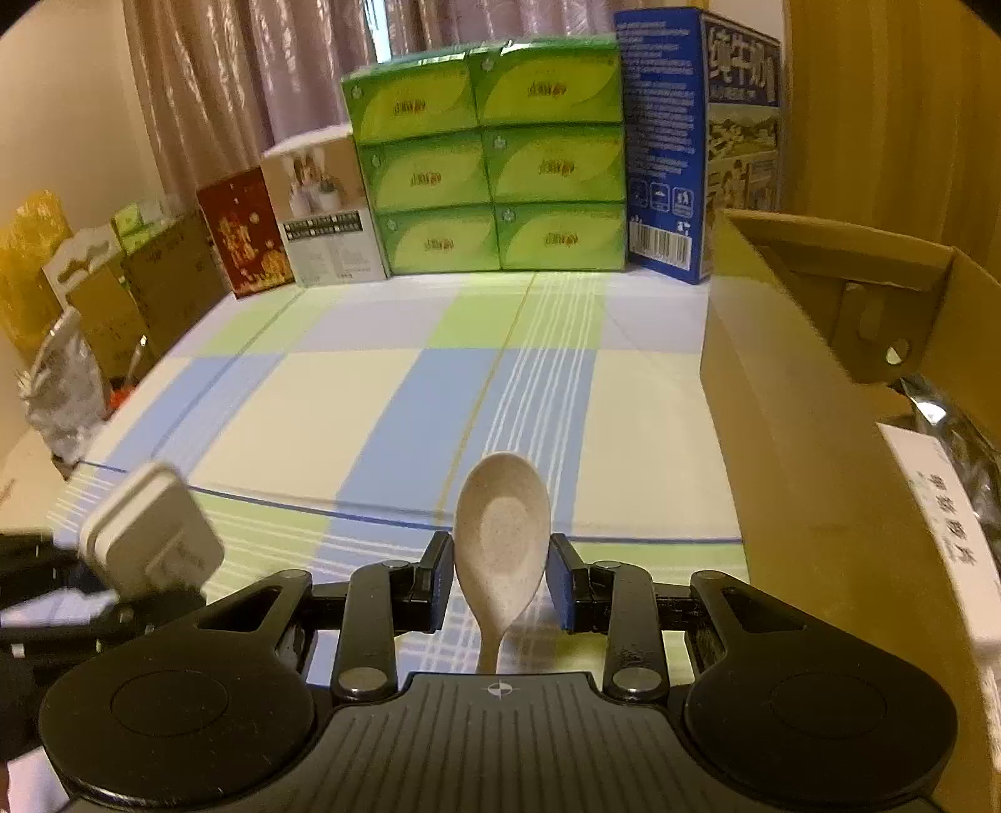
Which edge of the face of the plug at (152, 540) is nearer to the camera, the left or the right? Left
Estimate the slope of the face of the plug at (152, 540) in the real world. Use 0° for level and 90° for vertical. 83°
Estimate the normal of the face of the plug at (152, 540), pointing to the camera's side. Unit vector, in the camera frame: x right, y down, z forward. x=0.93, y=0.01, z=-0.36
